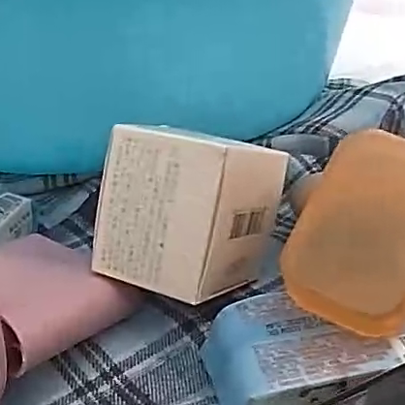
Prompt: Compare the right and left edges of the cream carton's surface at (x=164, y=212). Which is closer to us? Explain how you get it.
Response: Normal (right, down, forward): x=-0.45, y=0.04, z=-0.89
Result: the right edge

